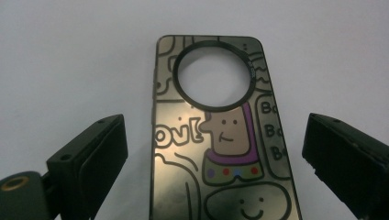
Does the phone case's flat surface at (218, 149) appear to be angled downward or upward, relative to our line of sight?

Up.

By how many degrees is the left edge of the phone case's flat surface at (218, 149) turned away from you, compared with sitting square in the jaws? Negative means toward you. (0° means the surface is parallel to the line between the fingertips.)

-3

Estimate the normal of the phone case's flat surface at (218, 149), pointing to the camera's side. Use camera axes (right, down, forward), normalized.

[0.05, -0.41, -0.91]

